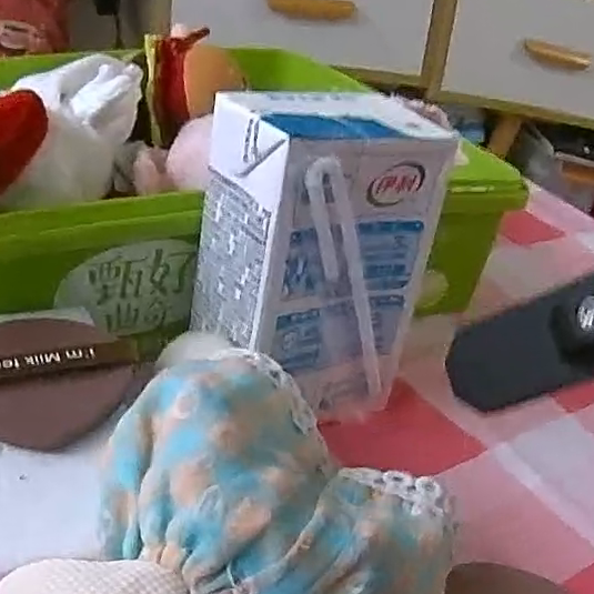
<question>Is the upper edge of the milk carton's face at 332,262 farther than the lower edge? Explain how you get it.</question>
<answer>Normal (right, down, forward): [0.55, 0.47, -0.69]
Result: No.</answer>
